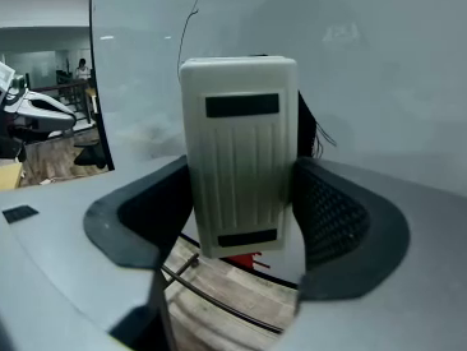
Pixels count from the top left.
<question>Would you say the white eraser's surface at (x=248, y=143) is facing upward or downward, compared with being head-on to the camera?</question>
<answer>Downward</answer>
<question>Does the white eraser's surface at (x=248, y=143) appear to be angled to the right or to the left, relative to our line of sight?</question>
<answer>To the right</answer>
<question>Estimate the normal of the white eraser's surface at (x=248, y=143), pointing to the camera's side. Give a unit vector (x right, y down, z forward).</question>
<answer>[0.09, 0.56, -0.83]</answer>
